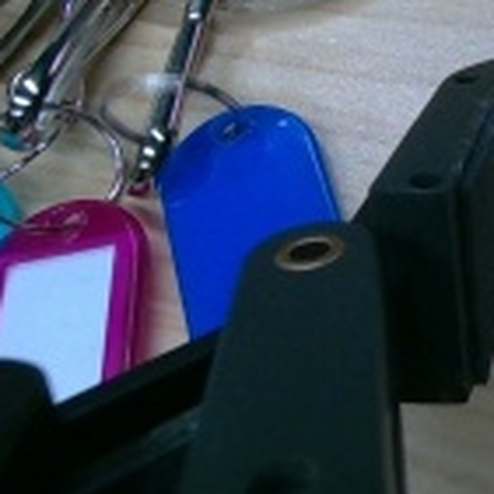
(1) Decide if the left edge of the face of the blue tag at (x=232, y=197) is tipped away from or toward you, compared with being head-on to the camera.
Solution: Away from me.
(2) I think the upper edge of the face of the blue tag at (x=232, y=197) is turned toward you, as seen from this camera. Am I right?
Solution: No.
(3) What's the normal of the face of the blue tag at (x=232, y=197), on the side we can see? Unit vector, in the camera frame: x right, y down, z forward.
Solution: [-0.39, -0.37, -0.84]
